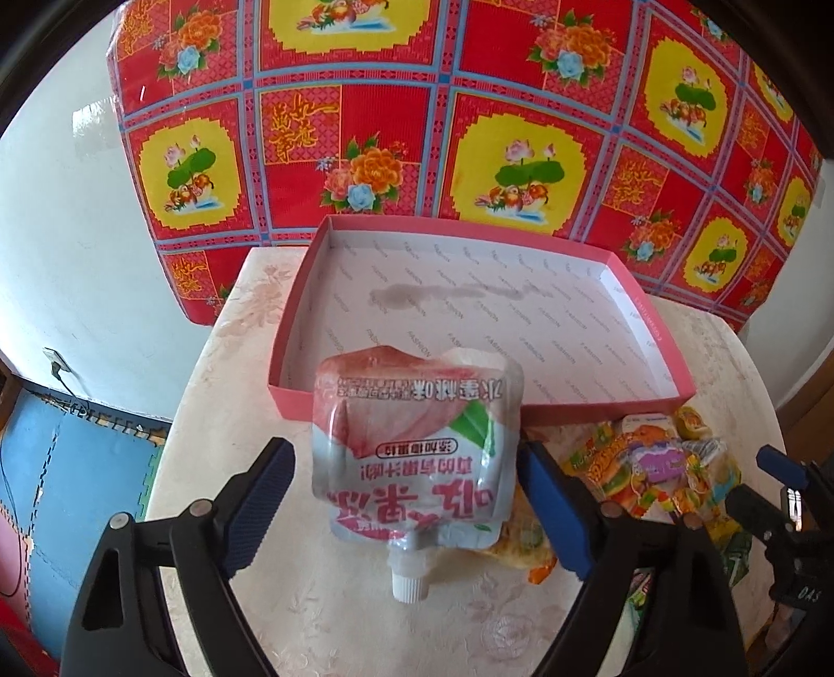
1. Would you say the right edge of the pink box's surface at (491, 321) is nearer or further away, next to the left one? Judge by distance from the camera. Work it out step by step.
Normal (right, down, forward): x=0.12, y=-0.66, z=-0.75
Result: further away
